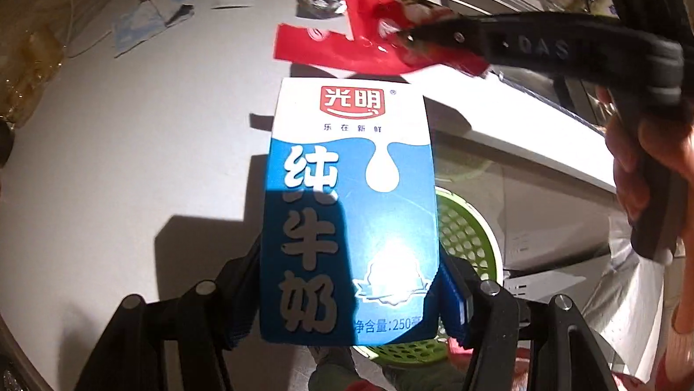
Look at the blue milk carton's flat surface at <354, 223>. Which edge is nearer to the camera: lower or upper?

The lower edge

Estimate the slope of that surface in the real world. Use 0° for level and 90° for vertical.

6 degrees

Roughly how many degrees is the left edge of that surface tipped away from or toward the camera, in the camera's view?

5 degrees toward the camera

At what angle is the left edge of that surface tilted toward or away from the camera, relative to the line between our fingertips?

2 degrees toward the camera

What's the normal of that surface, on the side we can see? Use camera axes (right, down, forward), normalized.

x=0.06, y=-0.25, z=-0.97

